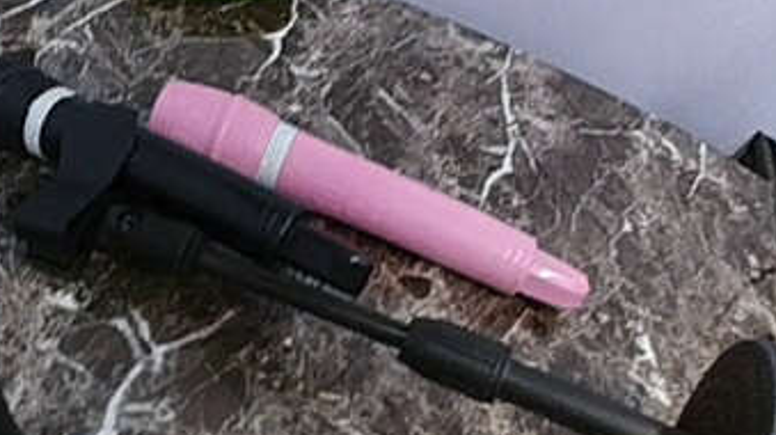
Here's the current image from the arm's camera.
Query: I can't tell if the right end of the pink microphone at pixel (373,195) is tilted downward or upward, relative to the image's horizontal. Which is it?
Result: Downward.
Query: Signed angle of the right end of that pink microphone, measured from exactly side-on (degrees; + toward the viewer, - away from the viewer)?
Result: -5
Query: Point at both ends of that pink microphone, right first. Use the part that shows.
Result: (584,302) and (156,102)
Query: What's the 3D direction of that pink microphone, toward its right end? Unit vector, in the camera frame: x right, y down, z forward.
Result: x=0.90, y=0.41, z=0.10
